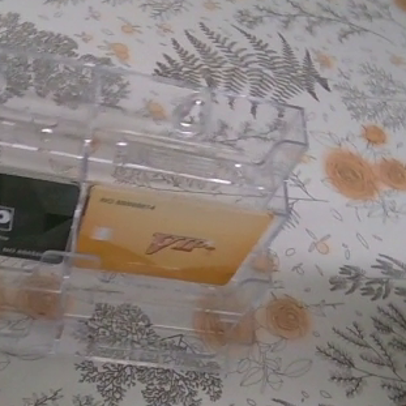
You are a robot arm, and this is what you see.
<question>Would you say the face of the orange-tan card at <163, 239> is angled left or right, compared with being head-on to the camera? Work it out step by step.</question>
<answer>Normal (right, down, forward): [0.15, 0.69, -0.71]
Result: right</answer>
